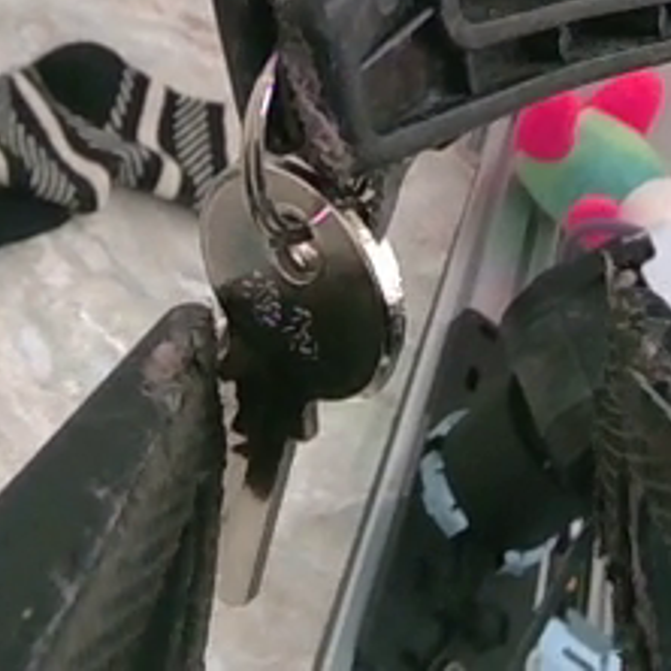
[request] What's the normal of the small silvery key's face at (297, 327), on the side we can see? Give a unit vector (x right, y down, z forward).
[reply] x=-0.33, y=0.54, z=-0.77
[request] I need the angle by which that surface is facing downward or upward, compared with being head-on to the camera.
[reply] down by 35°
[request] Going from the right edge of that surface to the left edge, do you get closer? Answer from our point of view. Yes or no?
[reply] no
